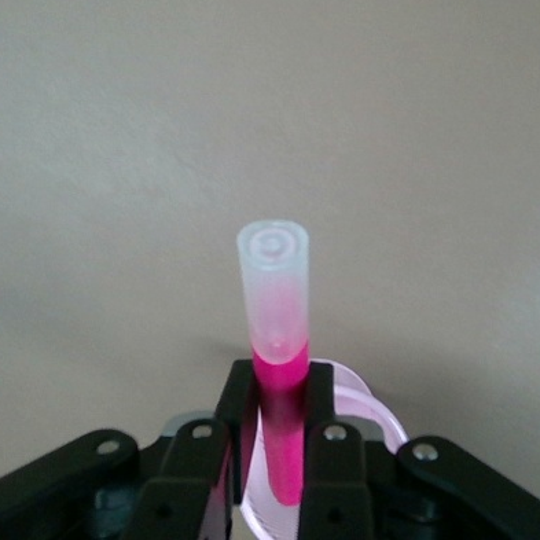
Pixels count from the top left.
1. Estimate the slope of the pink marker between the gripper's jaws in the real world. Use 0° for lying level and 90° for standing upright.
44°
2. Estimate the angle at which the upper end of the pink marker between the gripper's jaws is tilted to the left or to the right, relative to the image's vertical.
left by 5°
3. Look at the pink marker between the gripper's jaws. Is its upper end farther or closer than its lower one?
closer
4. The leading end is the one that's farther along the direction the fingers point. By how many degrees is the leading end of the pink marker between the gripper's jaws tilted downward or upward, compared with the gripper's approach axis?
down by 57°
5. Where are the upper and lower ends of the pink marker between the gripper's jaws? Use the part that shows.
(x=268, y=221) and (x=291, y=505)
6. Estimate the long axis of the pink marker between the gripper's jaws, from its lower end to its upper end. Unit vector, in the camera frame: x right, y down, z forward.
x=-0.06, y=-0.72, z=-0.69
